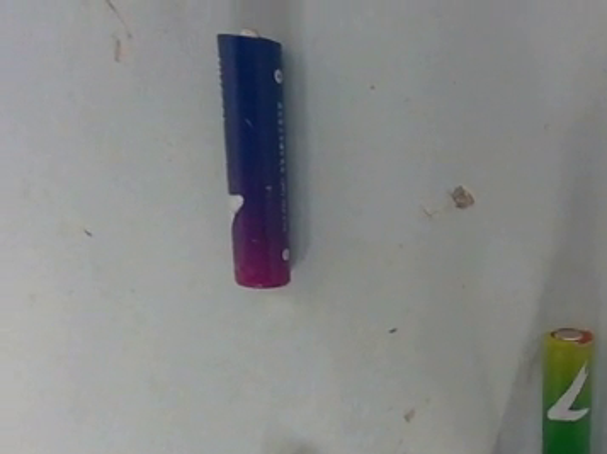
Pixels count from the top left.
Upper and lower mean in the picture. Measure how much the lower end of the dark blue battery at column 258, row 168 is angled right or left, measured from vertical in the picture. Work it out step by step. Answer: Ends: lower column 266, row 288; upper column 250, row 35
Result: 4 degrees right
